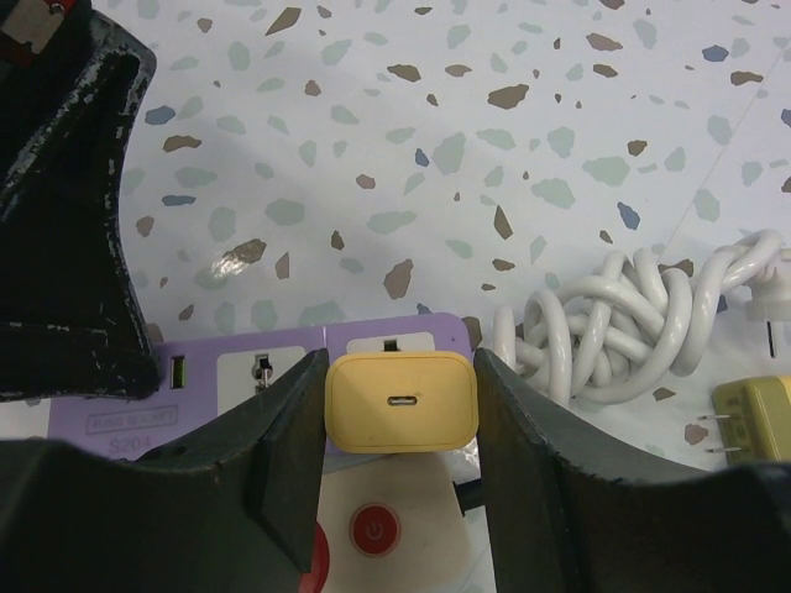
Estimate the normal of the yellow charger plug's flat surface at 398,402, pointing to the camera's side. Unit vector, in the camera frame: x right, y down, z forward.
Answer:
[-0.01, -0.32, -0.95]
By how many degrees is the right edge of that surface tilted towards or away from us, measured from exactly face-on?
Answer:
0 degrees
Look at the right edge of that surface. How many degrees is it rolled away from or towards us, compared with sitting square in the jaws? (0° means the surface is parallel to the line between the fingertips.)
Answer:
1 degree away
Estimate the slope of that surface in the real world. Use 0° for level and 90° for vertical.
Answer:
1 degree
